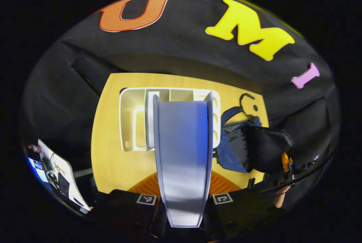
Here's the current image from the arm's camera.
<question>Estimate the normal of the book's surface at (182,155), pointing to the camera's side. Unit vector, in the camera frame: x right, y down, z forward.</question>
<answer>(0.01, -0.04, -1.00)</answer>
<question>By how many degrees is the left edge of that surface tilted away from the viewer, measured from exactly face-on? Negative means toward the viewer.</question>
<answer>-2</answer>
